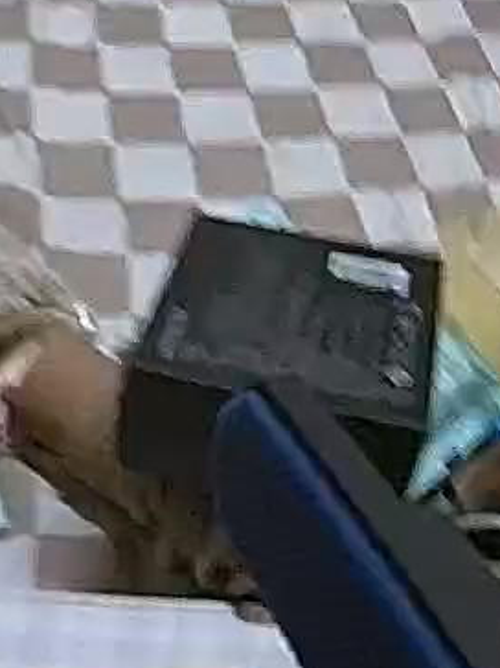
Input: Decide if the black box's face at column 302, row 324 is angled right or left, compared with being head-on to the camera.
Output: Right.
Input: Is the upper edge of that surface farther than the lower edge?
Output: Yes.
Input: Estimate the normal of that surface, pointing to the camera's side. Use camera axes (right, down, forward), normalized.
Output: (0.14, -0.79, -0.60)
